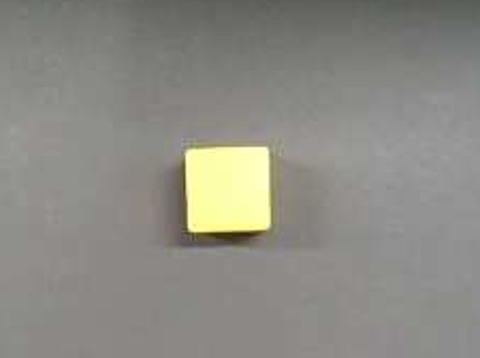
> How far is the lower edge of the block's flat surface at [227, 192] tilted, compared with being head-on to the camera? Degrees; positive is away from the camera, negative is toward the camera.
-4
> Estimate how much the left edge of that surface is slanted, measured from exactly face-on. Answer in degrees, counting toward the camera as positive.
2
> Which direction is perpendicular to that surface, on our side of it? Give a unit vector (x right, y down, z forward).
[0.05, -0.08, -1.00]
